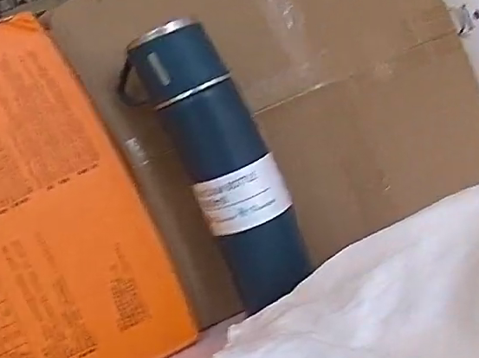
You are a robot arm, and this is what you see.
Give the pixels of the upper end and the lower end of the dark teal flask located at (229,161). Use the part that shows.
(157,27) and (284,301)
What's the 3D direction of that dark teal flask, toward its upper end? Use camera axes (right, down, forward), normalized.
(-0.39, -0.91, -0.14)
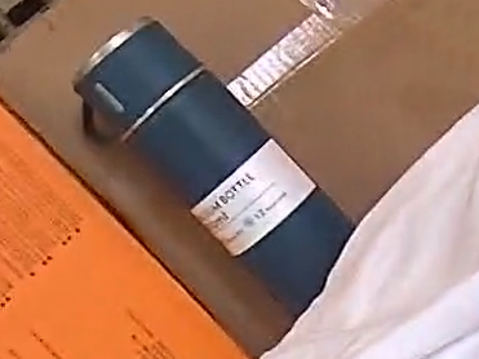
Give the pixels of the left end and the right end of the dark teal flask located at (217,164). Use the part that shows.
(98,49) and (334,283)
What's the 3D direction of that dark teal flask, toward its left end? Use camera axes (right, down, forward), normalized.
(-0.69, -0.72, 0.00)
